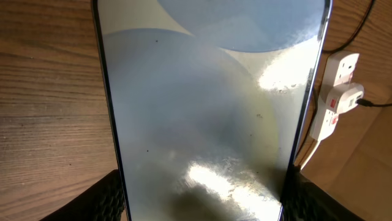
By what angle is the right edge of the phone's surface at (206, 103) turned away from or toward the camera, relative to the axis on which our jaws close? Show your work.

Normal (right, down, forward): x=-0.03, y=0.38, z=-0.92
Line between the fingertips: x=1.00, y=0.01, z=0.00
Result: toward by 1°

